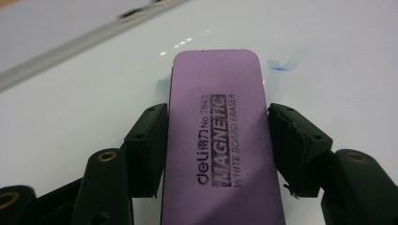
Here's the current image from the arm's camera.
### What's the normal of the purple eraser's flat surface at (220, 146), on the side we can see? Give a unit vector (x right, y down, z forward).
[-0.03, -0.44, -0.90]

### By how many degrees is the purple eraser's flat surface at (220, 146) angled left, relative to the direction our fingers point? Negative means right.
3

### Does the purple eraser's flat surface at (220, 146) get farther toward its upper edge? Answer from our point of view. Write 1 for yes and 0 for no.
1

